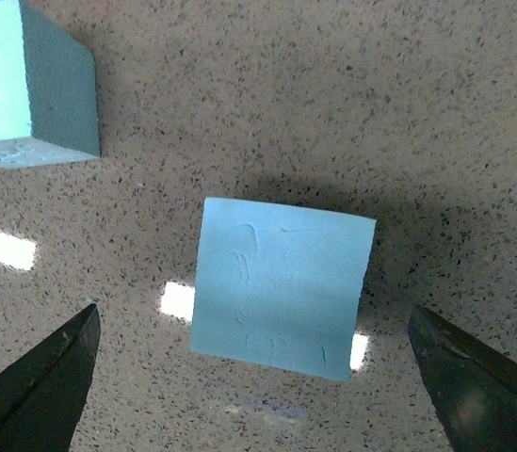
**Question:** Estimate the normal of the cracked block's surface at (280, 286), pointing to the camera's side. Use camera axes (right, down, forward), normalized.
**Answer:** (-0.12, 0.04, -0.99)

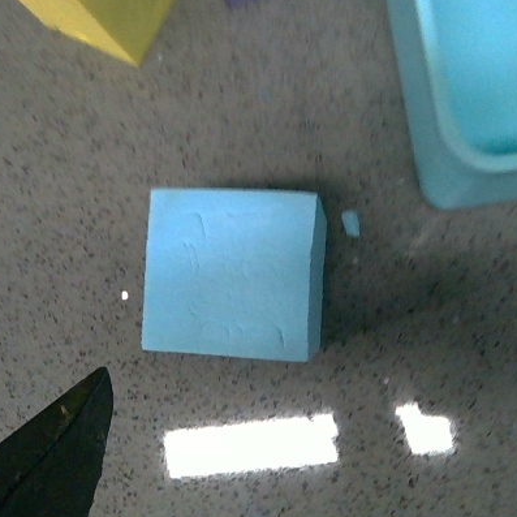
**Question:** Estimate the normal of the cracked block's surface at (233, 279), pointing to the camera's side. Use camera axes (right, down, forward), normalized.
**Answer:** (-0.20, -0.11, -0.97)

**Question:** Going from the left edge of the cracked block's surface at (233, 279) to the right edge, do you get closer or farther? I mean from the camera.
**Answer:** Closer

